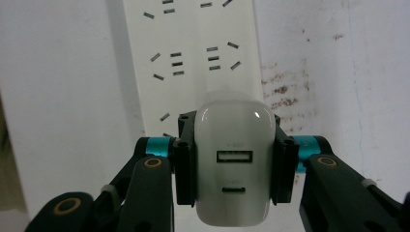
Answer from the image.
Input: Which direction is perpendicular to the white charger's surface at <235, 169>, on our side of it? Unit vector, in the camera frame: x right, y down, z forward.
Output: [-0.03, 0.22, -0.98]
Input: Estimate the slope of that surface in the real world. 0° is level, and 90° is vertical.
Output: 6°
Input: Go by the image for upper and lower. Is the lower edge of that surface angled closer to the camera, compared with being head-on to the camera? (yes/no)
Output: no
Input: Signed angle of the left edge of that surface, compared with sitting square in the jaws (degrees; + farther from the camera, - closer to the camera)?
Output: 2
